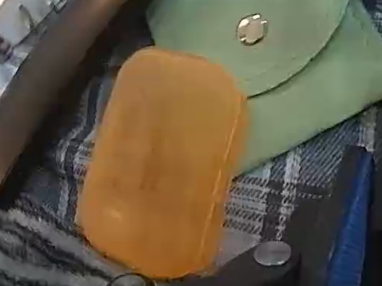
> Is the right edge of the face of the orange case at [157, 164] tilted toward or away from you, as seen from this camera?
toward me
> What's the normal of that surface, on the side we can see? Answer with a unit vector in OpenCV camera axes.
x=-0.44, y=-0.22, z=-0.87
